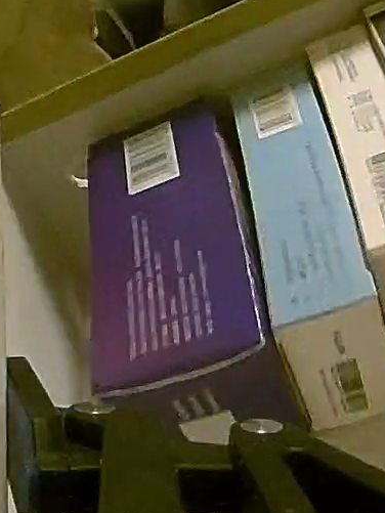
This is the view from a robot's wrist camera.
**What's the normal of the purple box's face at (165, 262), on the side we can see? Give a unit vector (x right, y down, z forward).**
(-0.36, -0.61, -0.70)

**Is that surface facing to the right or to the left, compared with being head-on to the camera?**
Left

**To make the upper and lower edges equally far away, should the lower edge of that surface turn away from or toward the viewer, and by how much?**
Turn it 41 degrees away from the viewer

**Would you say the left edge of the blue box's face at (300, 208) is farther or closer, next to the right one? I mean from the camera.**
Farther

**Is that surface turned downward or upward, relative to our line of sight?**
Up

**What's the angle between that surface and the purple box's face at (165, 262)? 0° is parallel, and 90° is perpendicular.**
1 degree

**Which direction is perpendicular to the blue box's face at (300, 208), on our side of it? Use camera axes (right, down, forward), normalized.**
(-0.36, -0.62, -0.69)

